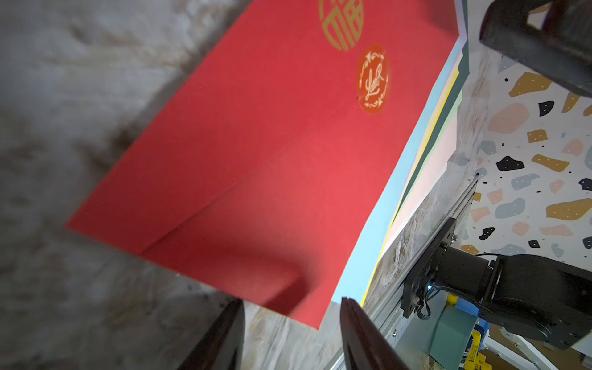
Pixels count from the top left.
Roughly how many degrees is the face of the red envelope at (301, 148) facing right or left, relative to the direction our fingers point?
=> 38 degrees right
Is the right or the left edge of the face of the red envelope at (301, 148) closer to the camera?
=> Left
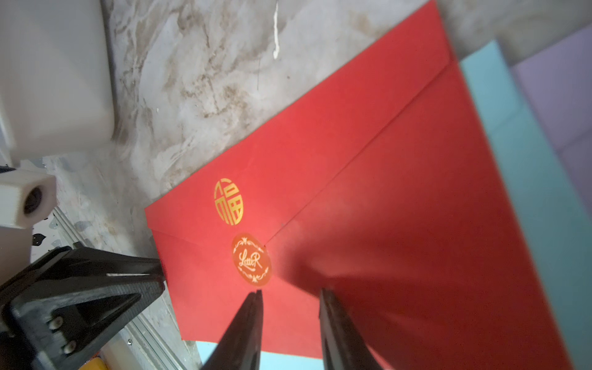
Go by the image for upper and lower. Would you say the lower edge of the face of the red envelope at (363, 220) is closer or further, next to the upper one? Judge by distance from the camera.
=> Further
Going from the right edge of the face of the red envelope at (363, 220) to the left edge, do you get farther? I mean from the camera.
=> Yes
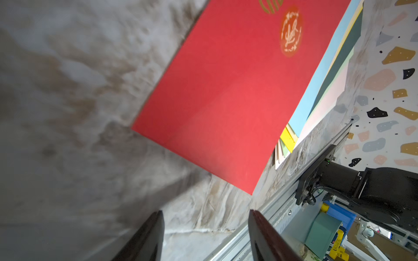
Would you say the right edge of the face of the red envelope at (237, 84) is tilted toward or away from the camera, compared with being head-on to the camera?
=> Away
